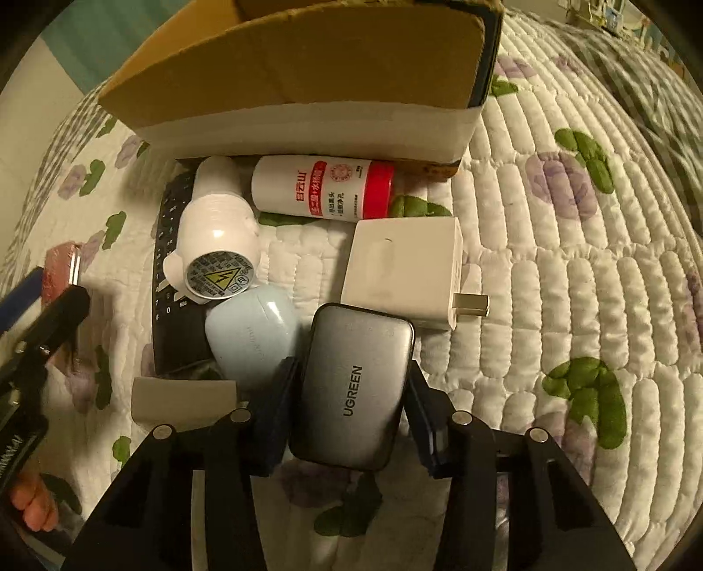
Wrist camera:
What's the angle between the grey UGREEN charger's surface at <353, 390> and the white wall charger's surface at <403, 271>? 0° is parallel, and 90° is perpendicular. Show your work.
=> Normal (right, down, forward): x=-0.06, y=-0.27, z=-0.96
Other normal: x=-0.44, y=-0.29, z=-0.85
Result: 23°
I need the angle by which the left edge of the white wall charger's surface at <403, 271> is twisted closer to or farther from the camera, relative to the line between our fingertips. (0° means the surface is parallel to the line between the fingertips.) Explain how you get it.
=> Normal (right, down, forward): x=-0.44, y=-0.29, z=-0.85
Line between the fingertips: x=1.00, y=0.00, z=0.00
Result: farther by 26°
